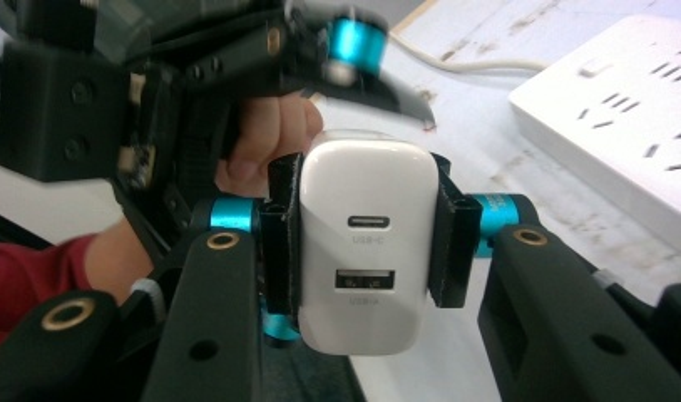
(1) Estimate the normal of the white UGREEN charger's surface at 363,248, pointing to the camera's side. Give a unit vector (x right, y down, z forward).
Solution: x=0.02, y=0.20, z=-0.98
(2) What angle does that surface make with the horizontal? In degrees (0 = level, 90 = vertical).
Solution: 65°
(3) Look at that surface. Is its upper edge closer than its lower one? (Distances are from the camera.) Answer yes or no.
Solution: yes
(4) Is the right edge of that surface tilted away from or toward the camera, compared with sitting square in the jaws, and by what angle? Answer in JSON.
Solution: {"direction": "toward", "degrees": 1}
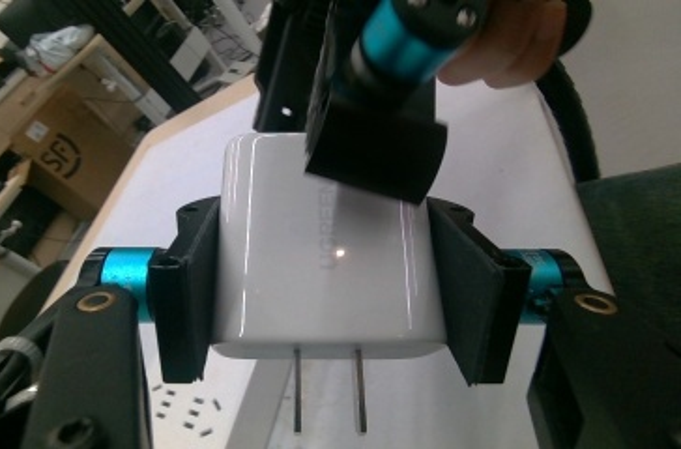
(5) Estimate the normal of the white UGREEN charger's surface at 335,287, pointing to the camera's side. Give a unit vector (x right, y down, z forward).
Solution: x=0.11, y=-0.33, z=-0.94
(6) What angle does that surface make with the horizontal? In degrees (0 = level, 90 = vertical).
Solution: 40°
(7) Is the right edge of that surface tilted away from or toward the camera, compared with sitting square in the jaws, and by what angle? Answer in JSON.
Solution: {"direction": "toward", "degrees": 1}
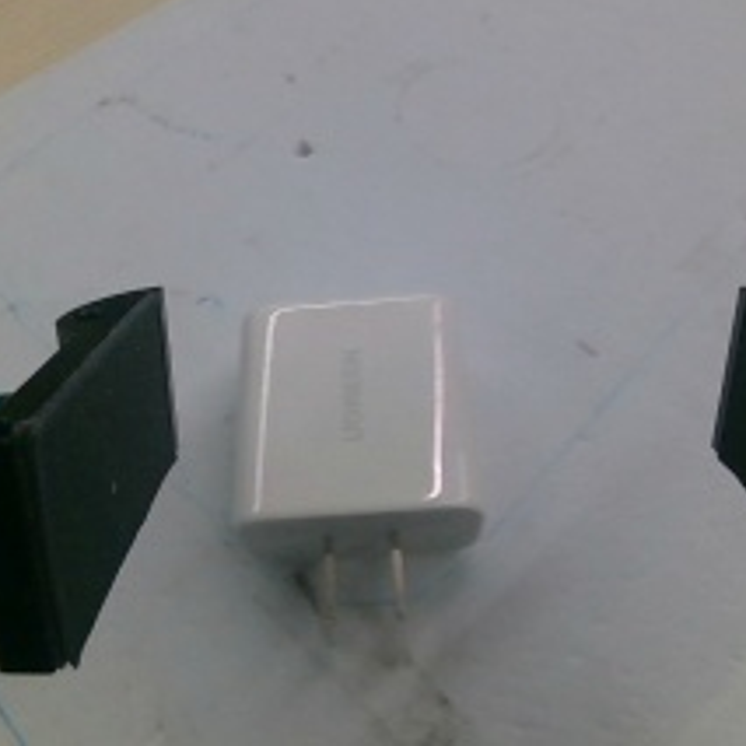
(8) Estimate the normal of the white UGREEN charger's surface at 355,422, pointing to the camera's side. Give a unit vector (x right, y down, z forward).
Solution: x=-0.07, y=-0.50, z=-0.86
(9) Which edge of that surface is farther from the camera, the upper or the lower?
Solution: upper
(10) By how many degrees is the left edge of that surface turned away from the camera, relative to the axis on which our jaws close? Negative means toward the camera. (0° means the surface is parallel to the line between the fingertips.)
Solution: 4
